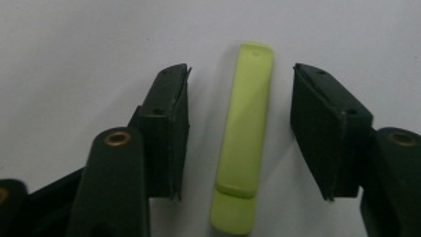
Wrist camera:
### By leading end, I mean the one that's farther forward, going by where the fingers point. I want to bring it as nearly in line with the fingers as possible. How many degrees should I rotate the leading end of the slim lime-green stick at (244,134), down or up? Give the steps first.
Ends: upper (258,43); lower (229,234)
Axis, lower to upper (right, down, forward): x=0.20, y=-0.94, z=0.29
Fingers: x=0.00, y=-0.44, z=0.90
Result: Turn it 46° down

